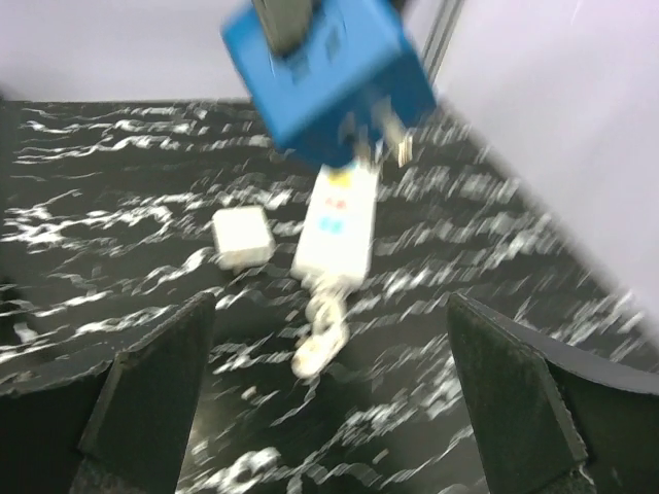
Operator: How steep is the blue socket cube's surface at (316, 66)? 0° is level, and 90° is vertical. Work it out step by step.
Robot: Normal (right, down, forward): [-0.39, 0.03, -0.92]
Up: [0.20, -0.65, -0.73]
Result: 55°
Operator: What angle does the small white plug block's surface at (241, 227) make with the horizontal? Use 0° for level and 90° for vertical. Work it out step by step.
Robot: Normal (right, down, forward): [0.20, -0.64, -0.74]
Up: [0.20, -0.65, -0.73]
Result: 0°
